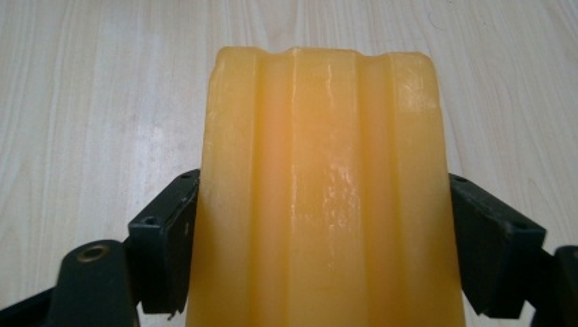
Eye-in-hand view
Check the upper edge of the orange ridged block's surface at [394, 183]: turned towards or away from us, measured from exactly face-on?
Away from us.

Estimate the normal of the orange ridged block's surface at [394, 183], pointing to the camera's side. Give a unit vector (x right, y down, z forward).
[0.01, -0.20, -0.98]

